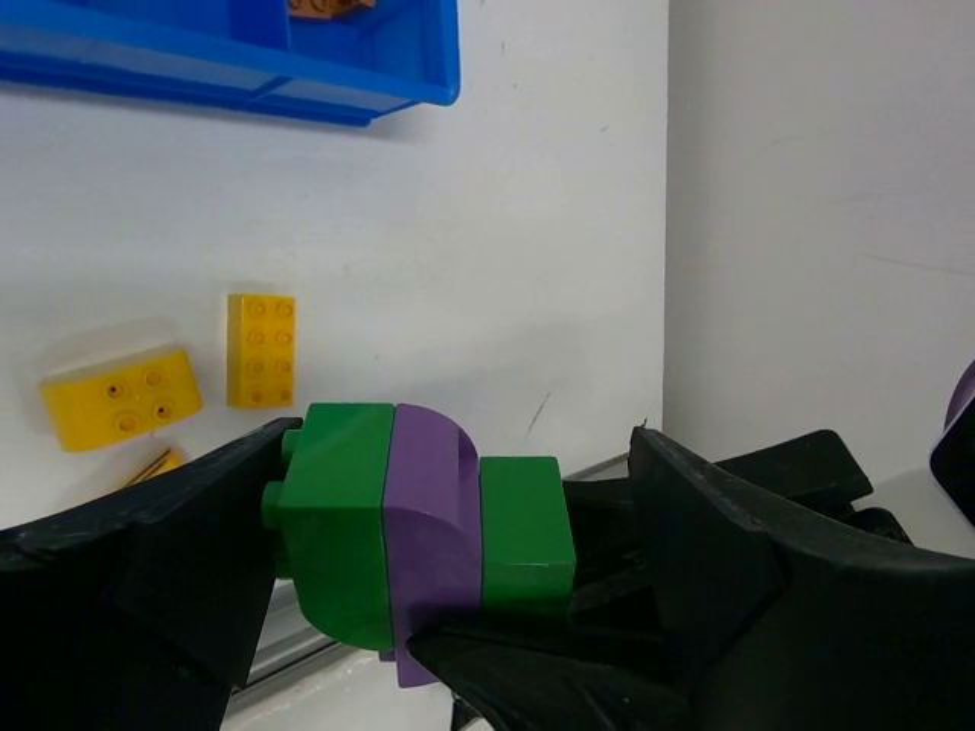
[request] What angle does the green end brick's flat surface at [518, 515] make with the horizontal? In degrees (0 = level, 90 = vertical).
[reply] 66 deg
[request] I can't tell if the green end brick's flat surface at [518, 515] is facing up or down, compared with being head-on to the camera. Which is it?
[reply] up
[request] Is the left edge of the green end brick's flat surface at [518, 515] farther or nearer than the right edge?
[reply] nearer
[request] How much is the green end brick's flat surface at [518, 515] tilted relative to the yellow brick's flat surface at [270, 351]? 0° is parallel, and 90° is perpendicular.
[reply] 66 deg
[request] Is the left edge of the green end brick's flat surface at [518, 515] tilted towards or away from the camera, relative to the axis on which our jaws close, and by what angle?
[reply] towards by 4 deg
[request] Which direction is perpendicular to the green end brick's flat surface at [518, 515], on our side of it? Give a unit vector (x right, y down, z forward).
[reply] (0.08, -0.80, -0.59)
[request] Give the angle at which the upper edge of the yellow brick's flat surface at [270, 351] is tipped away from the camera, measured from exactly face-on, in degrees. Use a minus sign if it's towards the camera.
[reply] -3
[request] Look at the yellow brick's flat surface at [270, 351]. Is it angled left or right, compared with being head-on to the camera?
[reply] right
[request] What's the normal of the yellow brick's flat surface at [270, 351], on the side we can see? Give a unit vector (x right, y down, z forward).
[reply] (0.71, 0.07, -0.70)
